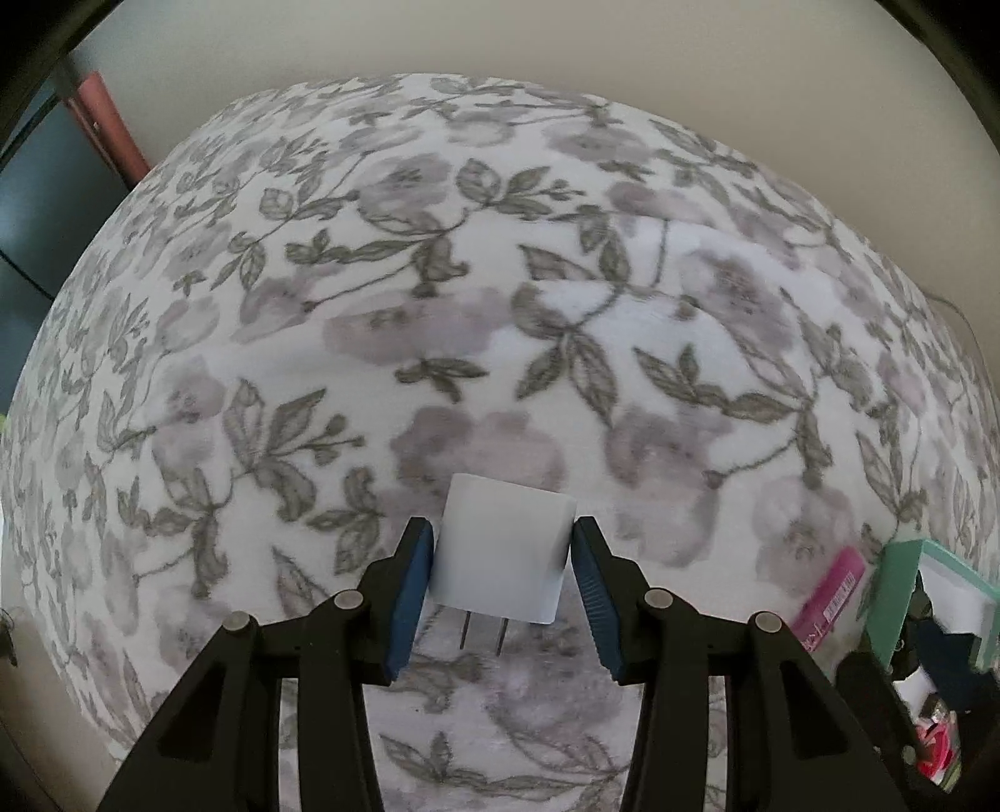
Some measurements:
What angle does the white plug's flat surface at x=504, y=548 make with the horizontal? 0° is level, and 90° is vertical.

8°.

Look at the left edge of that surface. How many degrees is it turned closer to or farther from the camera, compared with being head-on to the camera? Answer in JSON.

{"direction": "closer", "degrees": 4}

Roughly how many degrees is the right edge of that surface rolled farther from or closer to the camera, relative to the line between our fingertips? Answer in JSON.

{"direction": "farther", "degrees": 2}

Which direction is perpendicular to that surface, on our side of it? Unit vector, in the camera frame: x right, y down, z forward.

(0.06, -0.25, -0.97)

